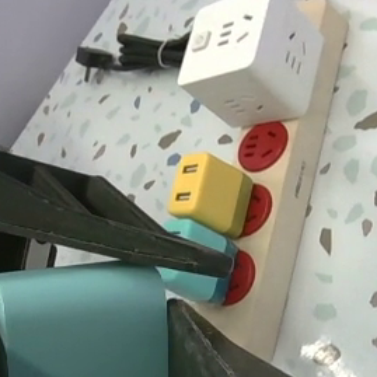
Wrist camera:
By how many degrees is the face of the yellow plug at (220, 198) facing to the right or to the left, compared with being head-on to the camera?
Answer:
right by 46°
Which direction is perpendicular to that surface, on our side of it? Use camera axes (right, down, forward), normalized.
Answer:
(0.68, -0.10, -0.72)
